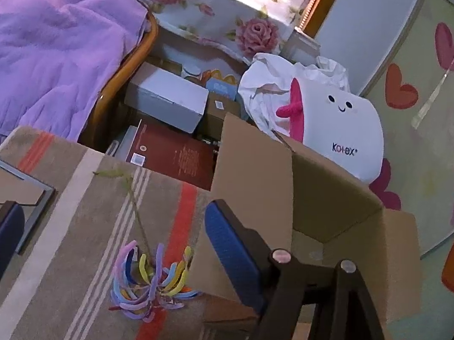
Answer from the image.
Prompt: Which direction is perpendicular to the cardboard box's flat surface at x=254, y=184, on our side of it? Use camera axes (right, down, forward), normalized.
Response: (0.53, -0.49, -0.69)

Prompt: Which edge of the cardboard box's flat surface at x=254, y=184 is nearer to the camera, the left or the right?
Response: left

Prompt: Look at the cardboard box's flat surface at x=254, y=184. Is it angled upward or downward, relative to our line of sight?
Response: up

